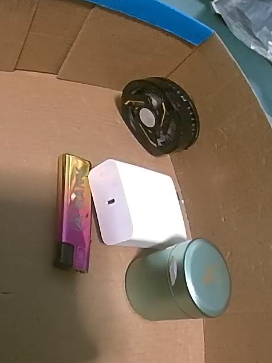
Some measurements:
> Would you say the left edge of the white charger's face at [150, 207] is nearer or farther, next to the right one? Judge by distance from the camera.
nearer
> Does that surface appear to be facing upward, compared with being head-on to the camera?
yes
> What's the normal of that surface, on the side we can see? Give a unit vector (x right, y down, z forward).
x=0.66, y=-0.39, z=-0.65
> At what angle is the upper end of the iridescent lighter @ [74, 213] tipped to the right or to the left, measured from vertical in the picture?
0°
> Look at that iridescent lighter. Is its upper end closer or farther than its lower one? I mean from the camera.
farther
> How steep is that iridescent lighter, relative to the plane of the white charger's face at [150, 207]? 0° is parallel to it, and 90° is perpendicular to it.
1°
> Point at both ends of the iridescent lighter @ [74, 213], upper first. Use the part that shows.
[73, 154] and [72, 271]
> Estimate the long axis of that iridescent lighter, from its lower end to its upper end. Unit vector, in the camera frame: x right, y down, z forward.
x=-0.02, y=-0.85, z=0.52
